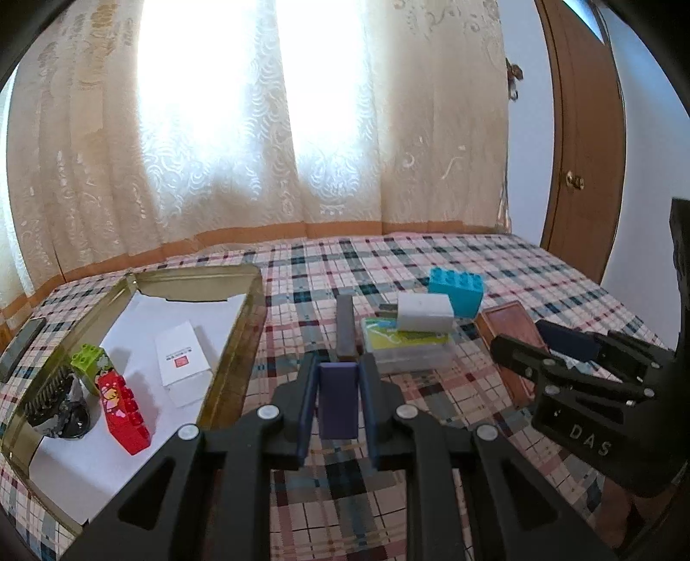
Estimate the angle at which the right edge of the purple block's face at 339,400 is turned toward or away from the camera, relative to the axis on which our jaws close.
Toward the camera by 7°.
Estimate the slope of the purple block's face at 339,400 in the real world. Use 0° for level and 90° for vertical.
67°.
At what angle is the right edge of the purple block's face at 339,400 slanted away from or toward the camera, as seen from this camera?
Toward the camera by 7°.
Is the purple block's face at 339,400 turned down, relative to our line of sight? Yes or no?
Yes.
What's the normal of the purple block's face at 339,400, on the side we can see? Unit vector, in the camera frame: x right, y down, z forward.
x=-0.08, y=0.09, z=-0.99
